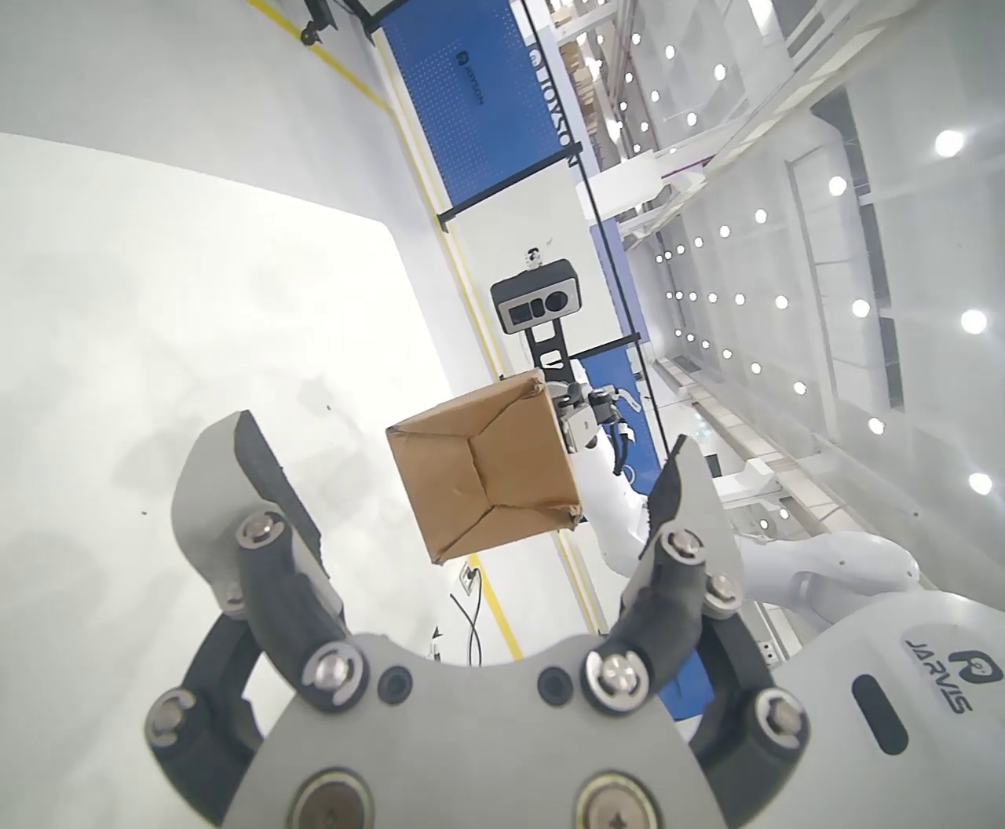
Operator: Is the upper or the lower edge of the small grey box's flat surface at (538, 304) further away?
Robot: Lower
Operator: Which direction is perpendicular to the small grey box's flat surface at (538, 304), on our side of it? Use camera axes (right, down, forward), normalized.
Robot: [0.12, 0.69, -0.71]
